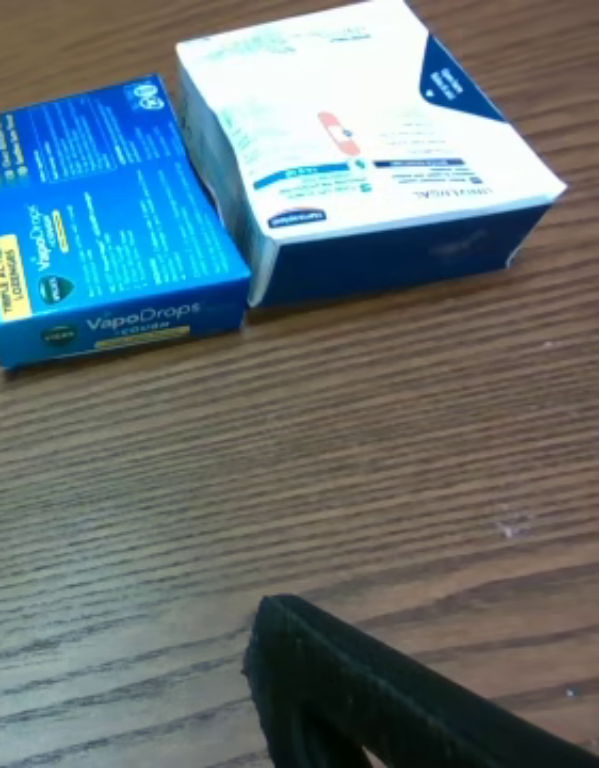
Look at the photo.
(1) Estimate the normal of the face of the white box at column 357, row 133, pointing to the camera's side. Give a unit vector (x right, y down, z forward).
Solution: (0.23, -0.54, -0.81)
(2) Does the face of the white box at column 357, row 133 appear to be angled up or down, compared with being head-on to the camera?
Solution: up
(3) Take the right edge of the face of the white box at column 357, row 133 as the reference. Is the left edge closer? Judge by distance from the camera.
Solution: yes
